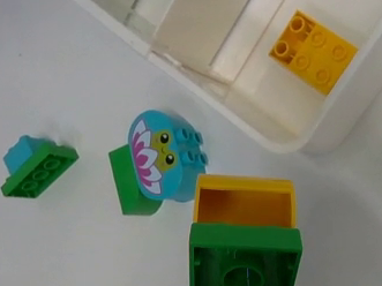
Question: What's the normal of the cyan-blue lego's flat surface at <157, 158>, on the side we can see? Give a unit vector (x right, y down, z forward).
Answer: (-0.50, -0.15, -0.85)

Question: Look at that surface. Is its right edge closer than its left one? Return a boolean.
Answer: true

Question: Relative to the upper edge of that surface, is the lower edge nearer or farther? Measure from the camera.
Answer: nearer

